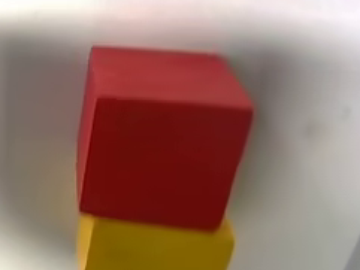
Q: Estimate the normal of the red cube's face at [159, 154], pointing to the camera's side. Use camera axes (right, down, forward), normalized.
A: [0.14, 0.46, -0.88]
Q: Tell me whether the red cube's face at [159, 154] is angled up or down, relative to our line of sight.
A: Down.
